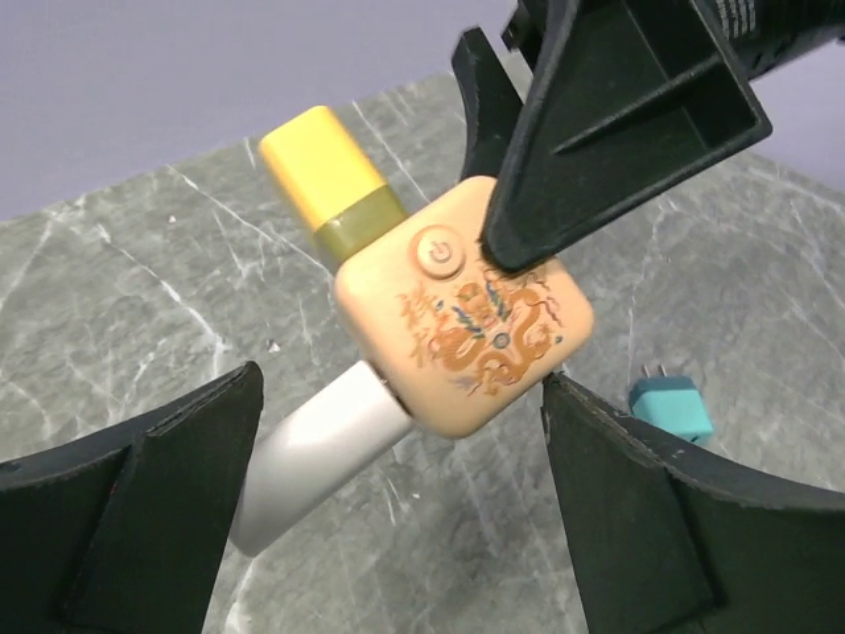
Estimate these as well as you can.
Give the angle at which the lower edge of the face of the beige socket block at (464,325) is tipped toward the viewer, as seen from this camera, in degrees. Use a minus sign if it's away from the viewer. 4
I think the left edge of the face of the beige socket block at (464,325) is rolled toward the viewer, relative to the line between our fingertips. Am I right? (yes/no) Yes
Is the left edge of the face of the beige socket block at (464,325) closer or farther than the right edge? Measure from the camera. Closer
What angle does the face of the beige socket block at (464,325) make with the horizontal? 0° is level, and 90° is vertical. 37 deg
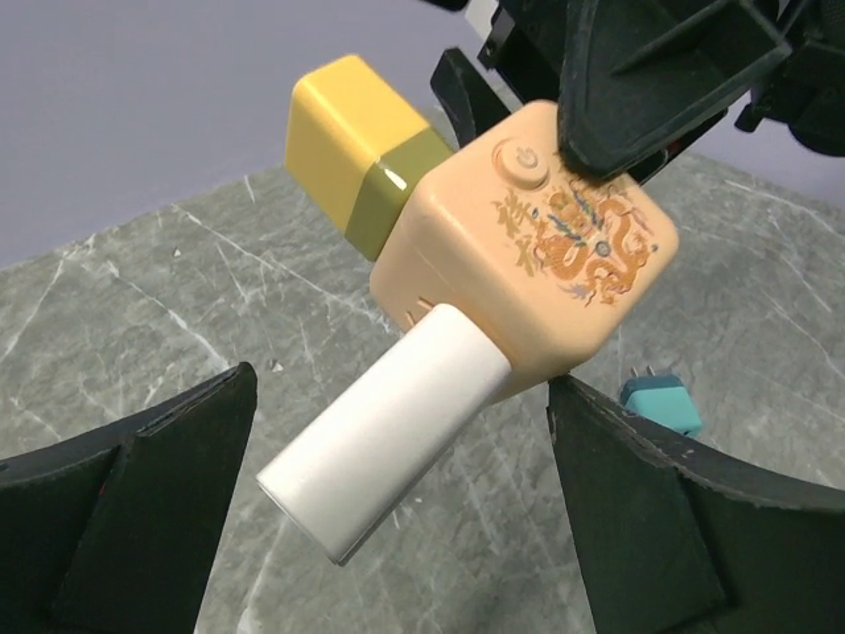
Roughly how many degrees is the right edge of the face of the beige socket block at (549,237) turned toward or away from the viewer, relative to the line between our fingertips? 17 deg away
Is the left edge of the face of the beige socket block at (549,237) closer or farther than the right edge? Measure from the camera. Closer
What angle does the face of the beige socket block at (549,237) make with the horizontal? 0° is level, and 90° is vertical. 30 deg
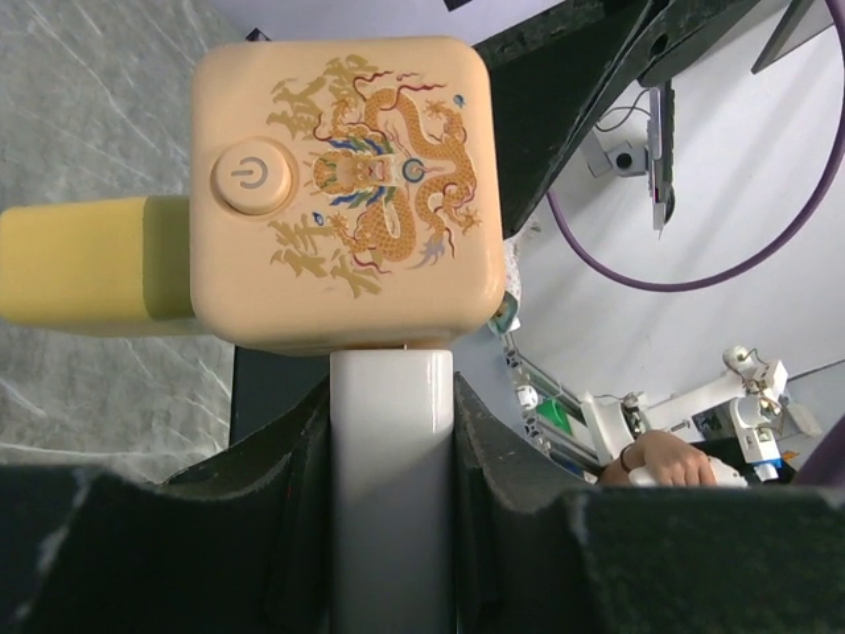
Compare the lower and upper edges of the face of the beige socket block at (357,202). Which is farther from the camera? Upper
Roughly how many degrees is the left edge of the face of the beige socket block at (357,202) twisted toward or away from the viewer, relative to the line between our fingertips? 2 deg toward
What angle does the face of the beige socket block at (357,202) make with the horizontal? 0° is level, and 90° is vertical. 61 deg
